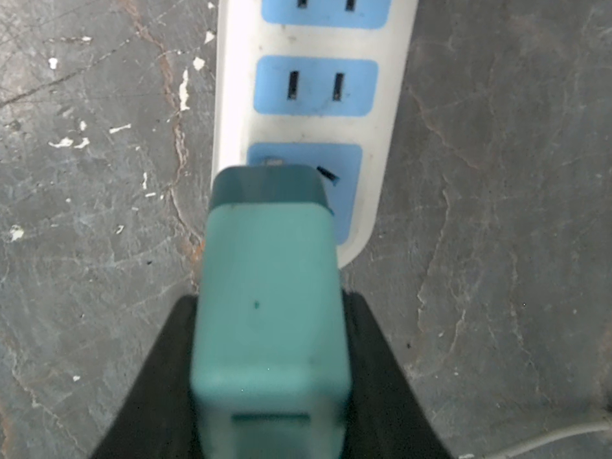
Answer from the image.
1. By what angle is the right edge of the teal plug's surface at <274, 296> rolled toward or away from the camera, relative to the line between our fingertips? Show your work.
Normal (right, down, forward): [0.05, -0.54, -0.84]
Line between the fingertips: [1.00, -0.02, 0.09]
Result: 1° toward the camera
